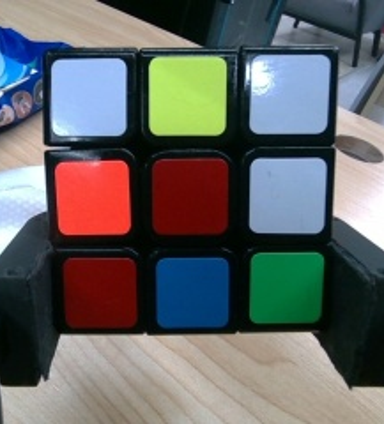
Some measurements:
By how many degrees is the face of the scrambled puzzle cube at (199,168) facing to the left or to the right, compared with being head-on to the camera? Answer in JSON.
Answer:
{"direction": "right", "degrees": 6}
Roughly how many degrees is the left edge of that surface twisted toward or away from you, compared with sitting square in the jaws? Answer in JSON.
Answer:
{"direction": "away", "degrees": 1}
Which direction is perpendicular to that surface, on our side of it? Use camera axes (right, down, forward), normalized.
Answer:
x=0.09, y=0.11, z=-0.99
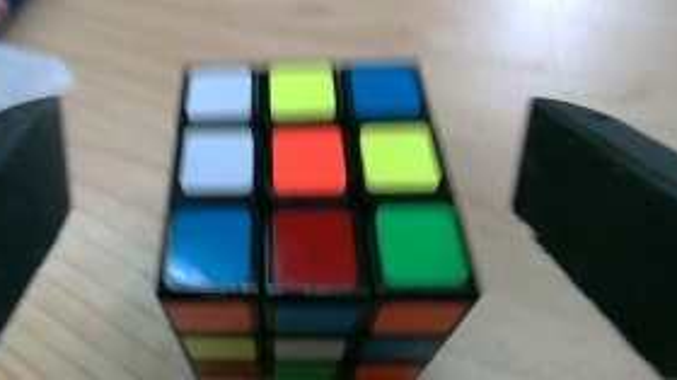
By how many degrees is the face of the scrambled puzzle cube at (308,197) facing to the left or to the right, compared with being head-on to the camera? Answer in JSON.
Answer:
{"direction": "right", "degrees": 2}
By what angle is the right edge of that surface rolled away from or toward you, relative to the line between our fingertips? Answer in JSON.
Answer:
{"direction": "toward", "degrees": 4}
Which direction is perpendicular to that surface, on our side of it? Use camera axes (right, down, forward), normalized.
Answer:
x=0.07, y=-0.52, z=-0.85
